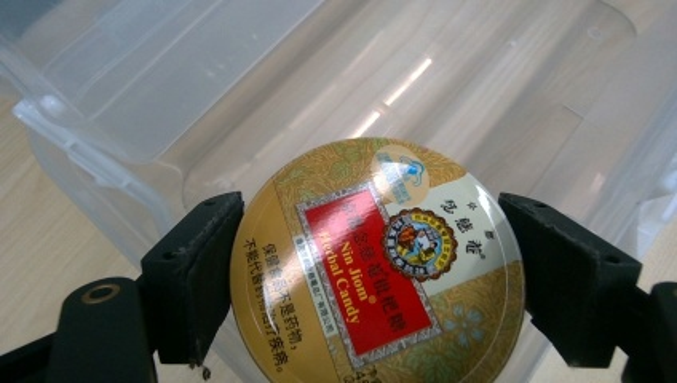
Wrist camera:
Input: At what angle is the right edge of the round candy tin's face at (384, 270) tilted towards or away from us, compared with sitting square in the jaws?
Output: 1° towards us
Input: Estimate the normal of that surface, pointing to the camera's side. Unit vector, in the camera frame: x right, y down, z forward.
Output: (-0.02, -0.35, -0.94)
